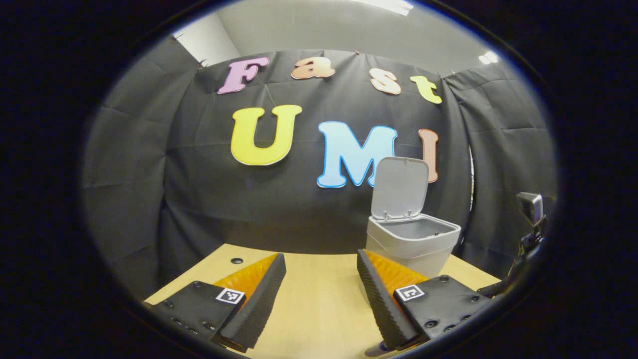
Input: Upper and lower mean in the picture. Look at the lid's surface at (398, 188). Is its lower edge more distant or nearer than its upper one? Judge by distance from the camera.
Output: more distant
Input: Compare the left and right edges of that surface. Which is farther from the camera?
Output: the right edge
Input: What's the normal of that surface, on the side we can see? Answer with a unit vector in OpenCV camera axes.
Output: (0.10, 0.08, -0.99)
